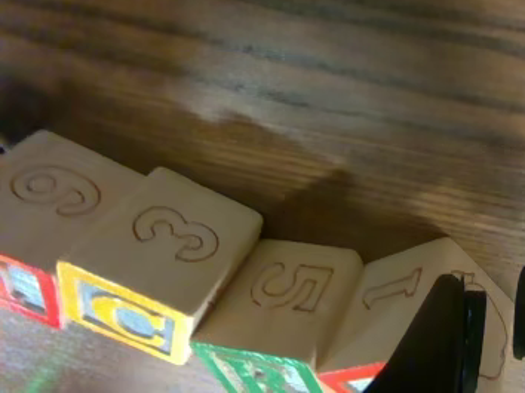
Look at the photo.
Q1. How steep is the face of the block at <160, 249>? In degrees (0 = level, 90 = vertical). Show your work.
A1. Normal (right, down, forward): x=0.08, y=-0.55, z=-0.83
Up: x=-0.48, y=0.68, z=-0.55
Result: 87°

